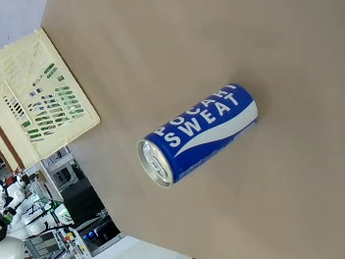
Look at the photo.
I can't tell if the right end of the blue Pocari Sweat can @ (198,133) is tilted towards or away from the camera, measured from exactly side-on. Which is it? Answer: Away.
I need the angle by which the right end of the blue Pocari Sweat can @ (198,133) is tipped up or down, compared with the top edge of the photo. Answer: Up by 39 deg.
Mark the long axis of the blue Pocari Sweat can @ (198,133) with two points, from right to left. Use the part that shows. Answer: (248,92) and (147,174)
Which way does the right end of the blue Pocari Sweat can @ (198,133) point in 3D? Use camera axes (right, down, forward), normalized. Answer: [0.69, -0.52, 0.50]
